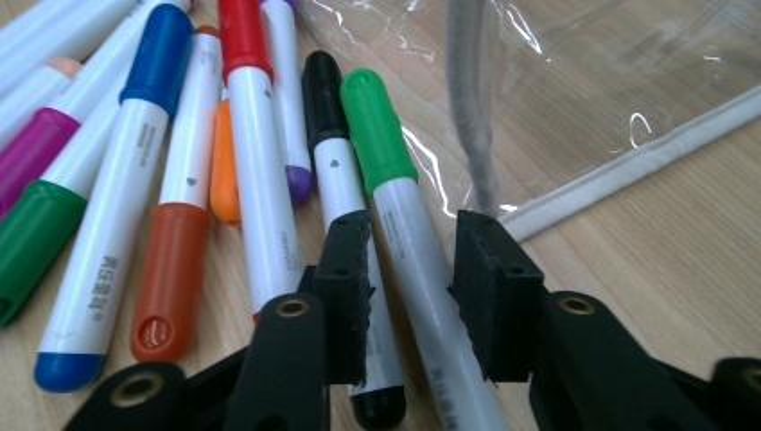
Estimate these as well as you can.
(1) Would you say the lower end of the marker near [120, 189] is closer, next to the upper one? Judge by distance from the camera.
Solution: yes
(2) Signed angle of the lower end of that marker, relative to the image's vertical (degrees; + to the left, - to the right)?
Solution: 17
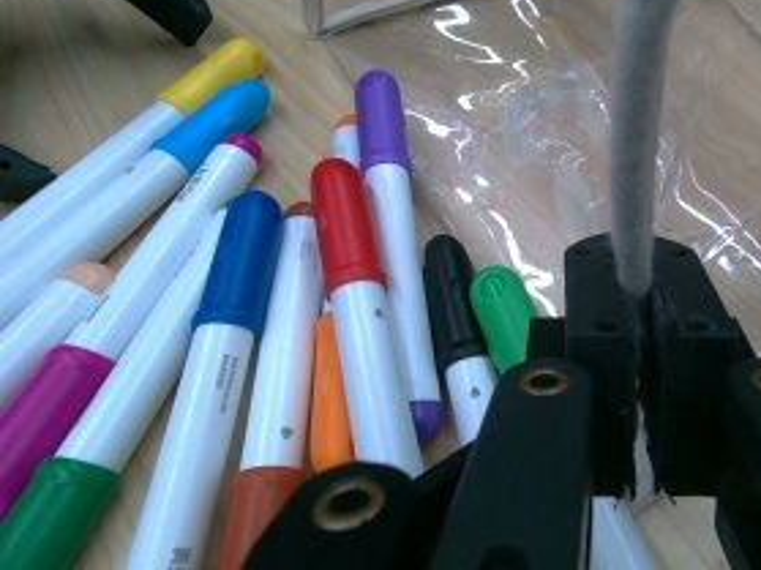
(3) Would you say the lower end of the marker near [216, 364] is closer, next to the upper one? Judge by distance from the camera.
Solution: yes
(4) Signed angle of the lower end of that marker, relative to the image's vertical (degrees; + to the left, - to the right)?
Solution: 14
